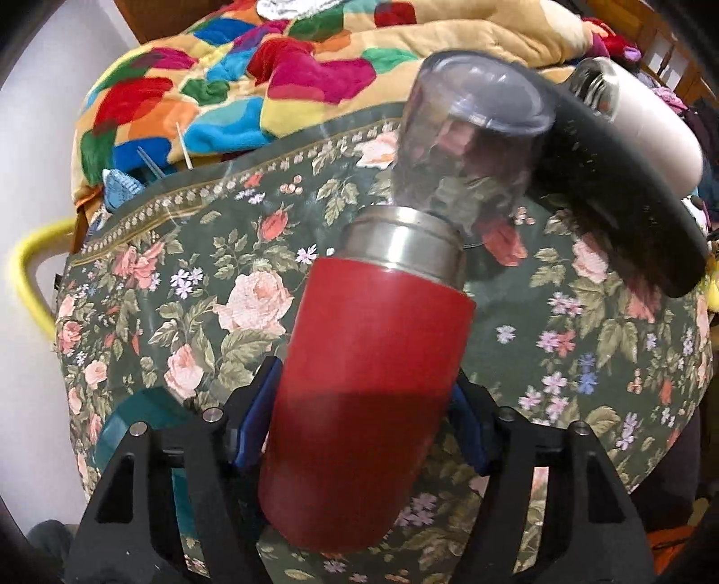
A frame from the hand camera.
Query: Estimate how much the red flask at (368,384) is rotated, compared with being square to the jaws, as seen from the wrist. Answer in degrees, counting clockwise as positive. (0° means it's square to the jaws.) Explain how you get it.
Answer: Ends: upper (410,208); lower (317,552)
Axis, lower to upper (right, down, forward): x=0.25, y=-0.96, z=0.11
Fingers: x=-0.01, y=-0.27, z=0.96
Result: 15
